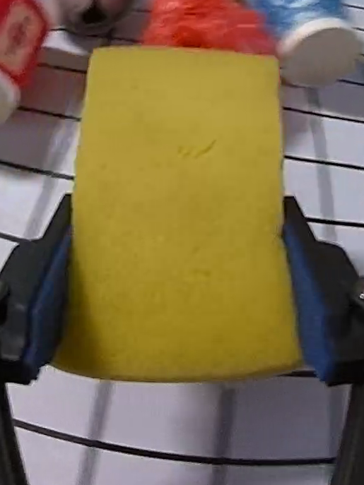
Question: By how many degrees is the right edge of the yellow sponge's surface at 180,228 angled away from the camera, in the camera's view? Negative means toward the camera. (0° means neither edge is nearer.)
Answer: 5

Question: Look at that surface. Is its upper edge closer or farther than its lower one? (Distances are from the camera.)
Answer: farther

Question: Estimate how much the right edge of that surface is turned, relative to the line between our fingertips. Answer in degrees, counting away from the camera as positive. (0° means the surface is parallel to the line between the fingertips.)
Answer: 3

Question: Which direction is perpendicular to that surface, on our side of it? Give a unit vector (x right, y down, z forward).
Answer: (0.08, -0.28, -0.96)

